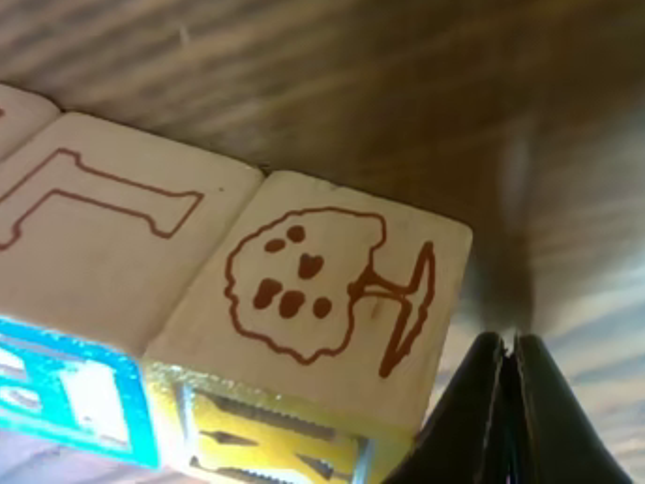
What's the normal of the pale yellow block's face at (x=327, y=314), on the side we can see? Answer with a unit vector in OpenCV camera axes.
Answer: [-0.04, -0.54, -0.84]
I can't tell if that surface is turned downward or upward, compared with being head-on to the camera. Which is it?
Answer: upward
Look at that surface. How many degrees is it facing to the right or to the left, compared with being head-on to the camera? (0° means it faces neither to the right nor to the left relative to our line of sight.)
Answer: to the left by 3 degrees
